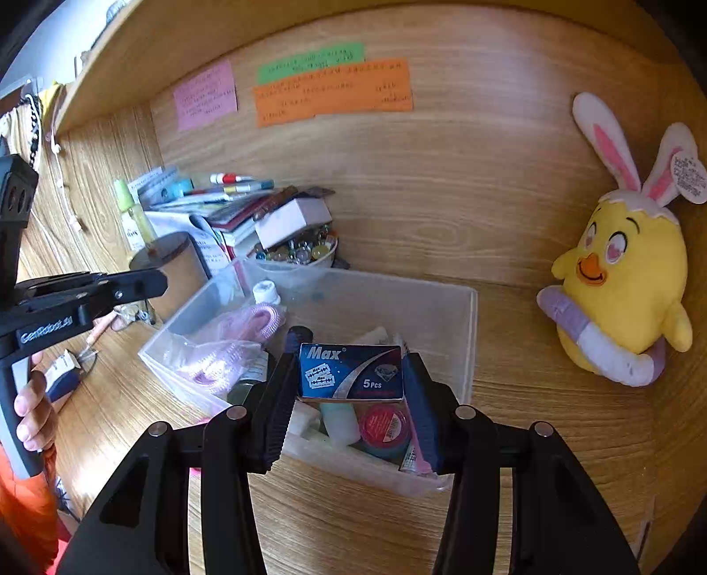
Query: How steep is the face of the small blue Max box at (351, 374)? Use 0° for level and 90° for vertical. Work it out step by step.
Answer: Normal (right, down, forward): [-0.04, -0.55, -0.83]
Up: [-0.10, -0.79, -0.61]
Result: 19 degrees
